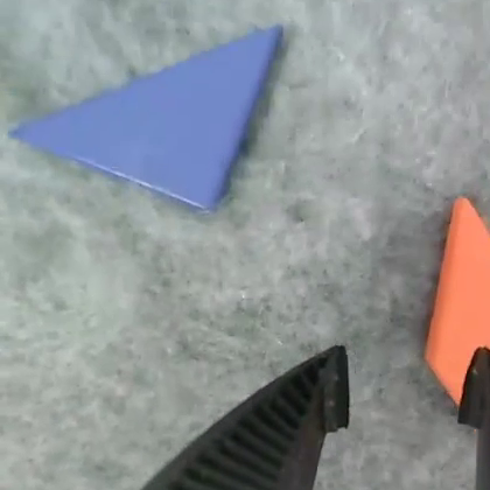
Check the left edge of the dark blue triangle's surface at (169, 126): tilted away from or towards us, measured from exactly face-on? away
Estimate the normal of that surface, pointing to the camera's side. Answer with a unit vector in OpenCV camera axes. (-0.07, 0.09, -0.99)
